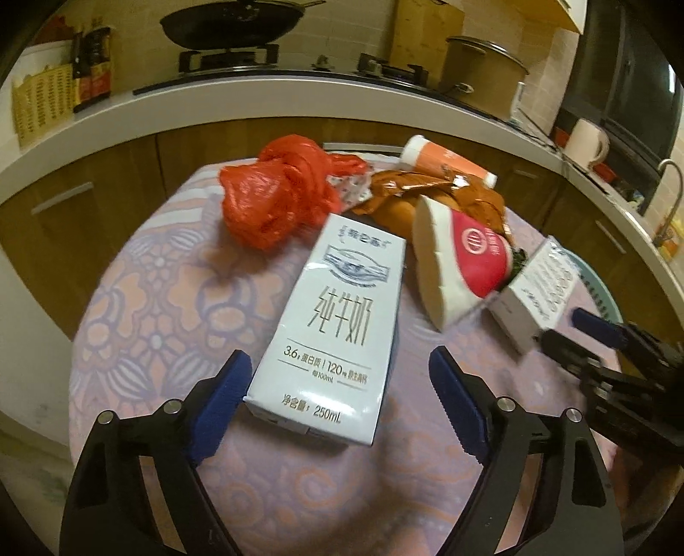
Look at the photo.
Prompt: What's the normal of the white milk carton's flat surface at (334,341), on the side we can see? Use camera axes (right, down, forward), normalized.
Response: x=0.20, y=-0.63, z=-0.75

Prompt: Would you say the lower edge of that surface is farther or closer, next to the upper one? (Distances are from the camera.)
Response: closer

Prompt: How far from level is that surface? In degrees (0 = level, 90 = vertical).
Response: 1°

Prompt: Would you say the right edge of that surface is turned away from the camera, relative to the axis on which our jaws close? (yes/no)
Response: yes

